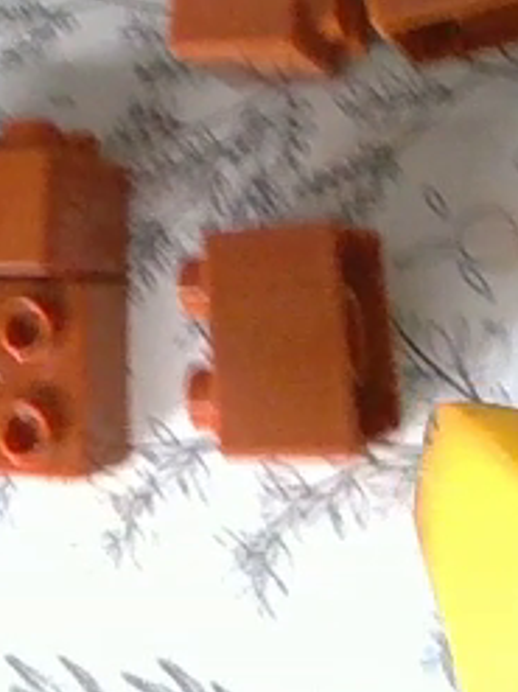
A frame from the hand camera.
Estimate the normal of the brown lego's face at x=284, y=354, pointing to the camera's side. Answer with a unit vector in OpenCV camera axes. x=-0.32, y=0.04, z=-0.95
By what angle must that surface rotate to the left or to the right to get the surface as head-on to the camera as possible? Turn it 17 degrees right.
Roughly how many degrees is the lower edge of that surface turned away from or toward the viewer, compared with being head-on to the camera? 3 degrees away.
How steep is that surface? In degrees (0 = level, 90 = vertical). 2 degrees.
